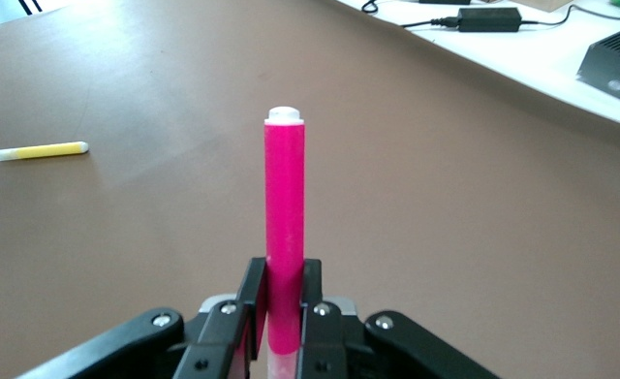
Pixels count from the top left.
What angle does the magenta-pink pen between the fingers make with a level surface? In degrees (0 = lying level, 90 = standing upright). 54°.
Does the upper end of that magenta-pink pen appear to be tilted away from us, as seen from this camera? No.
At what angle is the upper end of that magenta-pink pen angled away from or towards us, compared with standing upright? 34° away.
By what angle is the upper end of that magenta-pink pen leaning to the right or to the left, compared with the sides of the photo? 1° right.
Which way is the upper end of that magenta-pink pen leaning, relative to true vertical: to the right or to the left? Right.
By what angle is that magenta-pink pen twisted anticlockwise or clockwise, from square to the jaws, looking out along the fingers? 2° clockwise.
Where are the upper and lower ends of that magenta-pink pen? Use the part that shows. (x=286, y=107) and (x=283, y=355)
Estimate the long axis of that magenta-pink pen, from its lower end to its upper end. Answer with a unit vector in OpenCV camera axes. (0.02, -0.97, -0.25)
